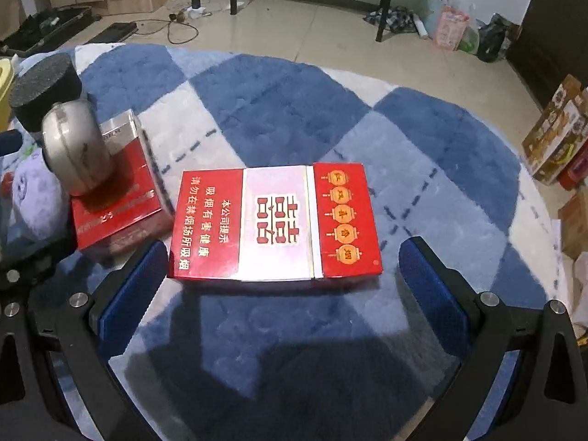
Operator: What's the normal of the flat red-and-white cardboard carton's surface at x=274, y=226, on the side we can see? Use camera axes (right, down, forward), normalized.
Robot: x=-0.01, y=-0.42, z=-0.91
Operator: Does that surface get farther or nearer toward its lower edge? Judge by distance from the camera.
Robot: Nearer.
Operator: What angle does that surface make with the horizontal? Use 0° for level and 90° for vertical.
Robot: 2°.
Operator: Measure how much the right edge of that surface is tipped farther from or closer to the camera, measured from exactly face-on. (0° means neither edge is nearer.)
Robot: 5° closer to the camera.
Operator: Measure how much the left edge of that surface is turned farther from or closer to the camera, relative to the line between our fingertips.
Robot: 3° farther from the camera.
